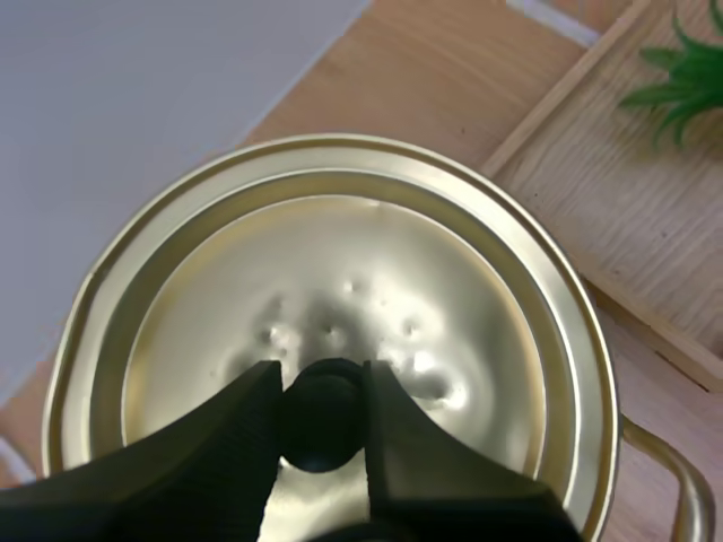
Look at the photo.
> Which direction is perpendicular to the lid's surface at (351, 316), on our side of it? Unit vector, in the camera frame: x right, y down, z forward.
[-0.03, -0.11, -0.99]
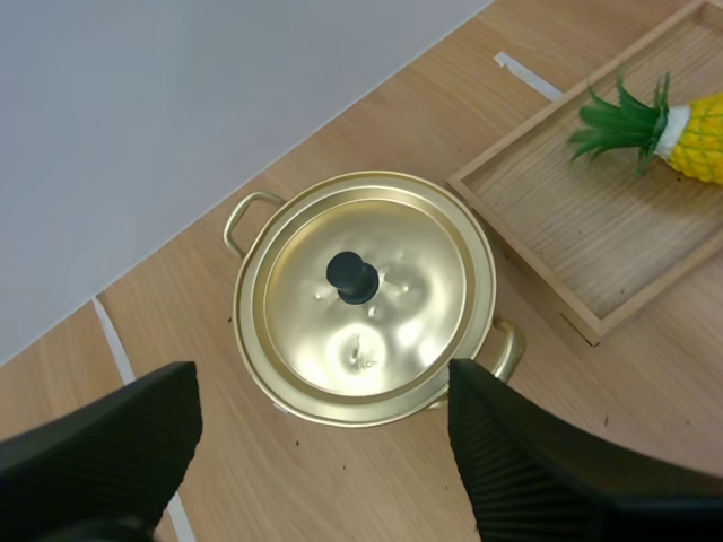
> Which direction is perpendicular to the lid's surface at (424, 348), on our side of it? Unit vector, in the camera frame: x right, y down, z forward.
[-0.28, -0.38, -0.88]
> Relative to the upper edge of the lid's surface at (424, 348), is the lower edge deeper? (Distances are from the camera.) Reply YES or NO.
NO
